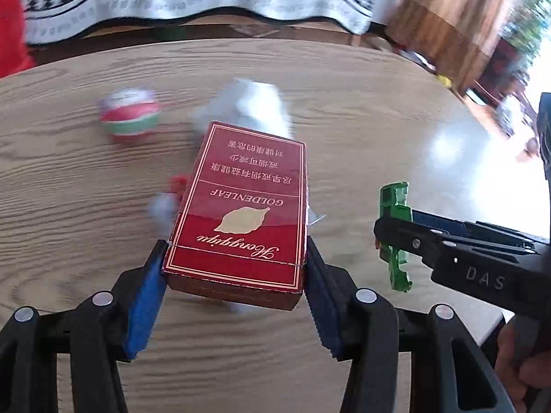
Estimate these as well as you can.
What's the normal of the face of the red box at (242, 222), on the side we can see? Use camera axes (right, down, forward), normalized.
x=0.18, y=-0.54, z=-0.82
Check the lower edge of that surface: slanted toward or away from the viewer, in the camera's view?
toward the viewer
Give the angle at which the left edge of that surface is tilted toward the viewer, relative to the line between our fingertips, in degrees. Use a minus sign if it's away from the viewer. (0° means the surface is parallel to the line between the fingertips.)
2
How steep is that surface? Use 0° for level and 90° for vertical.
3 degrees
